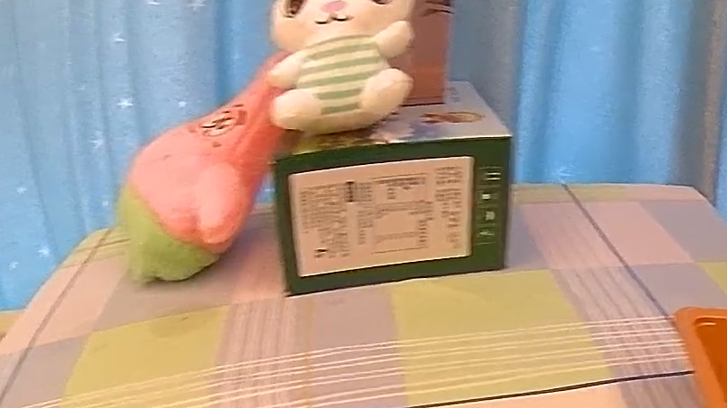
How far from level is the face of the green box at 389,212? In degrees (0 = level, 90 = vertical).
86 deg
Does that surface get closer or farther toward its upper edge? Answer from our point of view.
closer
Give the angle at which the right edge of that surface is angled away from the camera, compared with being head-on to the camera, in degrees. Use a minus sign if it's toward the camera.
3
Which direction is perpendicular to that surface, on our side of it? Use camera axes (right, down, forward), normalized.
x=0.01, y=0.31, z=-0.95
